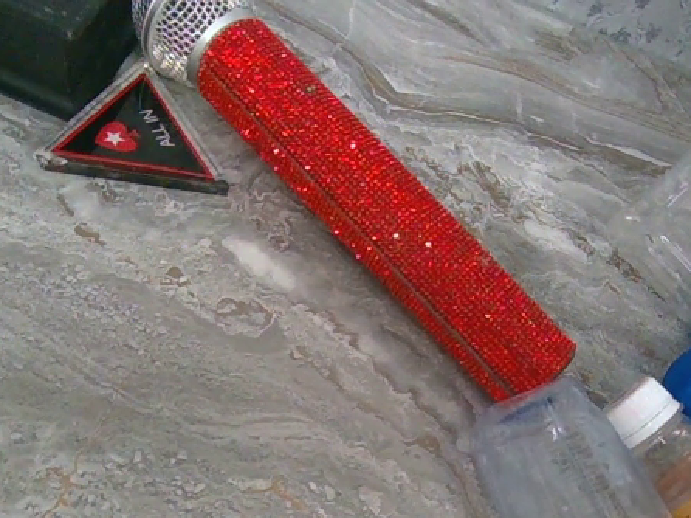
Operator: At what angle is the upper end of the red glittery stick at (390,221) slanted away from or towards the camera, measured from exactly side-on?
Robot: 11° away from the camera.
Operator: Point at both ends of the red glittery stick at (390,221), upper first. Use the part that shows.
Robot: (217,35) and (543,387)
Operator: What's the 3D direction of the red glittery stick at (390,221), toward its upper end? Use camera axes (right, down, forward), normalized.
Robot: (-0.67, -0.72, 0.18)
